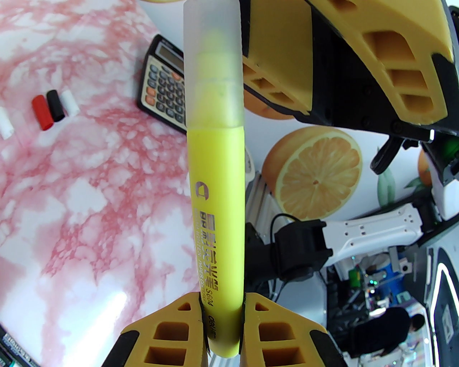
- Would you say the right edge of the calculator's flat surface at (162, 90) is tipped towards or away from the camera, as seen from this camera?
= Away
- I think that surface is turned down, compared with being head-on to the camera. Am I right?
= No
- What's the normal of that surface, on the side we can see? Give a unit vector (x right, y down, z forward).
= (0.83, -0.27, -0.48)
